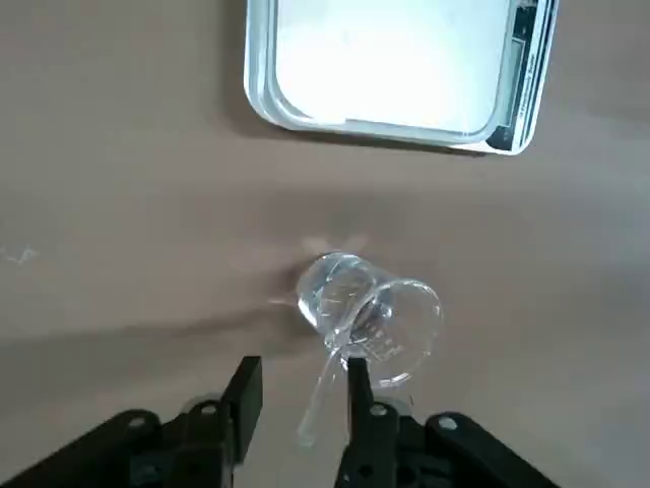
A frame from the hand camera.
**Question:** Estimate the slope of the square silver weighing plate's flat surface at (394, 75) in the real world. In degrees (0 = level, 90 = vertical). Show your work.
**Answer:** Normal (right, down, forward): [0.41, 0.24, -0.88]
Up: [0.40, 0.20, -0.89]
Result: 2 degrees.

